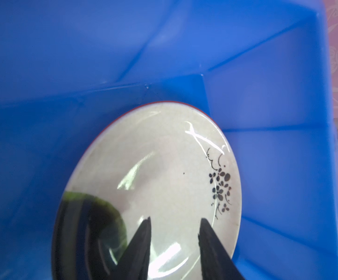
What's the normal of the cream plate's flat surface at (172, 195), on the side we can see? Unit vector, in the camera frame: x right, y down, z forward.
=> x=0.52, y=0.00, z=-0.85
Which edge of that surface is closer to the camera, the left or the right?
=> The left edge.
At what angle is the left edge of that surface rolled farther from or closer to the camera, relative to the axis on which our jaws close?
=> Closer to the camera by 33 degrees.
